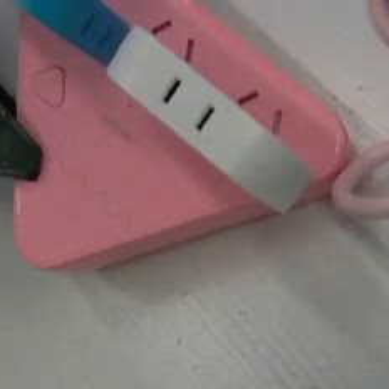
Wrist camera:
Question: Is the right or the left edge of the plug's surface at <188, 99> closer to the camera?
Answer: Right

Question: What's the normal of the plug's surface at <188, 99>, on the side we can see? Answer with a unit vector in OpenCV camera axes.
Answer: x=-0.27, y=0.00, z=-0.96

